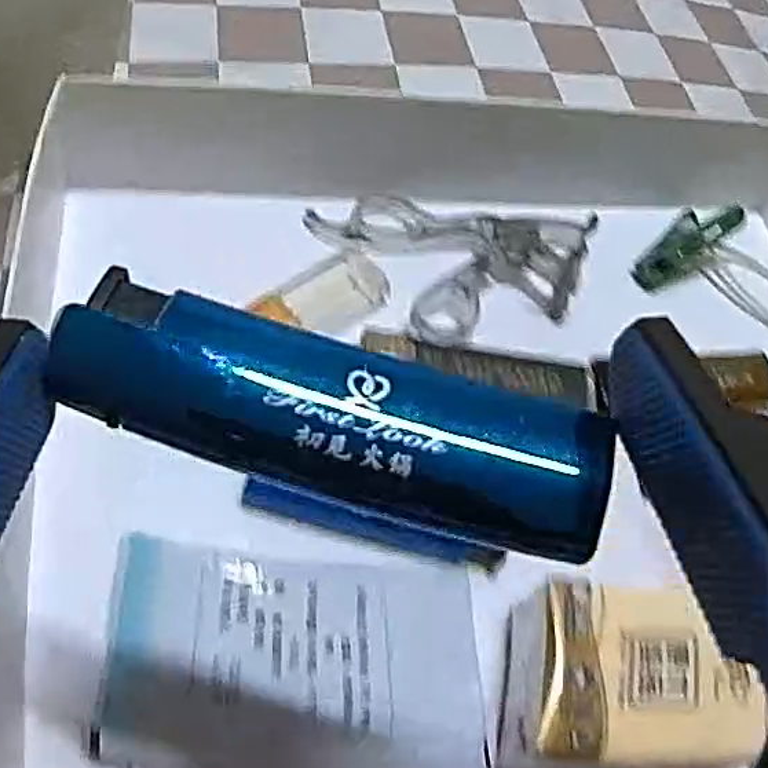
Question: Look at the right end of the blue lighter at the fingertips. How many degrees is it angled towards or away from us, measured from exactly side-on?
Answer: Towards us by 4°

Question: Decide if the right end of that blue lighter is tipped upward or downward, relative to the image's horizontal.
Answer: Downward

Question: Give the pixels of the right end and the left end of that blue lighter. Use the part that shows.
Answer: column 612, row 497 and column 53, row 323

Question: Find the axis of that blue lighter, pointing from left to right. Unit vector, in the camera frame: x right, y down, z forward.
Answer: x=0.96, y=0.29, z=-0.01

